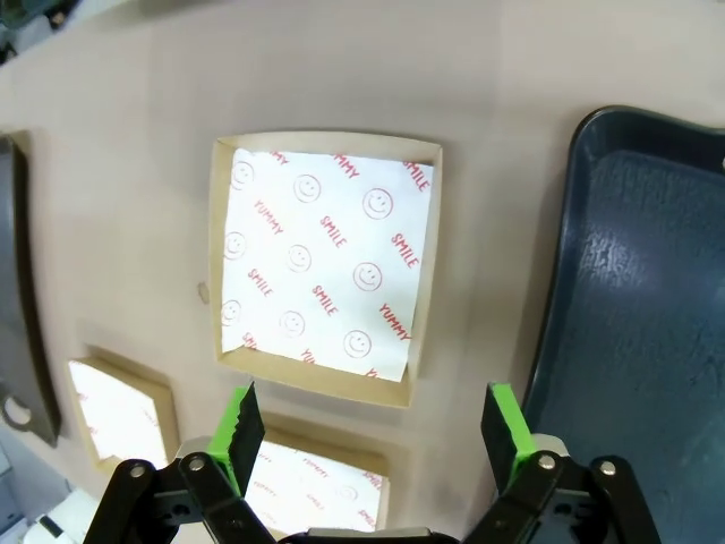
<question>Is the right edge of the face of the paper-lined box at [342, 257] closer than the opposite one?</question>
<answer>Yes.</answer>
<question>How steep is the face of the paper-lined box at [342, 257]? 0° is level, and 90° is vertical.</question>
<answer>1°.</answer>
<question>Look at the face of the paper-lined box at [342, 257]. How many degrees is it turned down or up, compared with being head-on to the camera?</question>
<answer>Down by 11°.</answer>
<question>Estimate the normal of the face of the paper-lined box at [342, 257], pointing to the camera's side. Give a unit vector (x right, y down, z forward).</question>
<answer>x=-0.26, y=0.21, z=-0.94</answer>
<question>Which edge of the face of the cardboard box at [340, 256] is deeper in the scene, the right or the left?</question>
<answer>The left edge.</answer>
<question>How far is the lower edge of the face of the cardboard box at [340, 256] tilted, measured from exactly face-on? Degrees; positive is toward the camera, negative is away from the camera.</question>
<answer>-10</answer>
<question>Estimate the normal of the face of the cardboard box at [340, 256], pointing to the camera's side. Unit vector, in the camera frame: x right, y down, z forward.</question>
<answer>x=-0.26, y=0.21, z=-0.94</answer>
